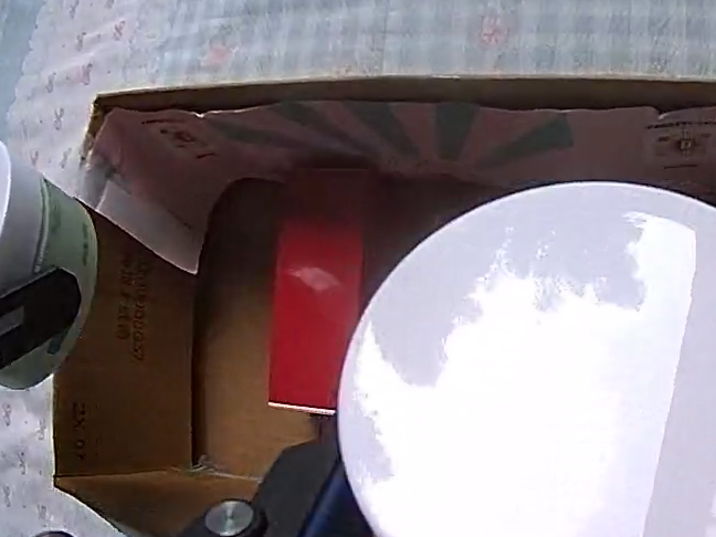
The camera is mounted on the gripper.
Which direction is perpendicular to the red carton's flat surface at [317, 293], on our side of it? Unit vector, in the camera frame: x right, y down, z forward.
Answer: [-0.41, -0.15, -0.90]
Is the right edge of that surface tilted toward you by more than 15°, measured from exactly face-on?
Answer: yes
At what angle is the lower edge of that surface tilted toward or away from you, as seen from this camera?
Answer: 7° toward
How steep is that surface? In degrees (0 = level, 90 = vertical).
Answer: 3°
